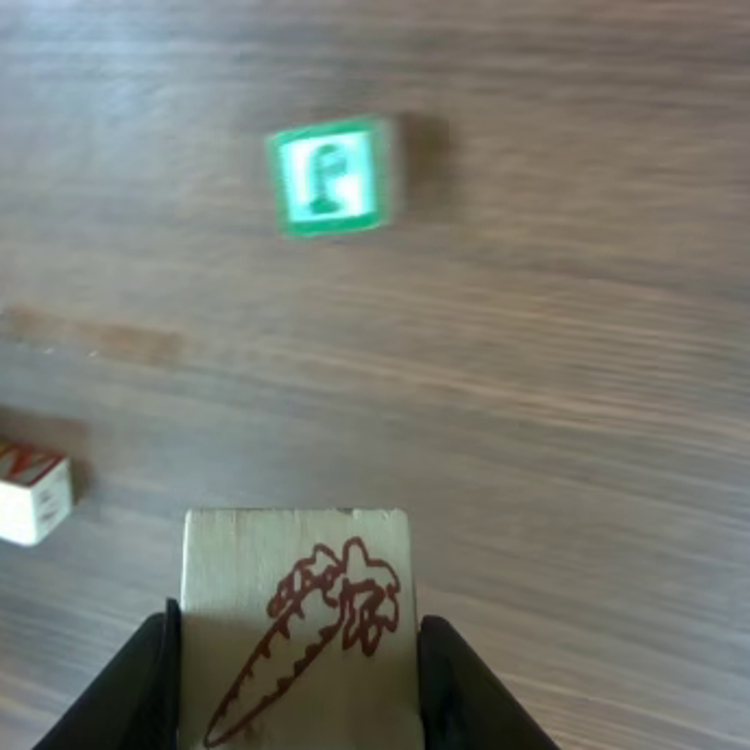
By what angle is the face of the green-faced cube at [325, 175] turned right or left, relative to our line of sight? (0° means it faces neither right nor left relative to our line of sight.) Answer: Left by 20 degrees.
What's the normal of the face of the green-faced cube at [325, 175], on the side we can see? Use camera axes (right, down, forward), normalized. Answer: x=-0.27, y=0.37, z=-0.89
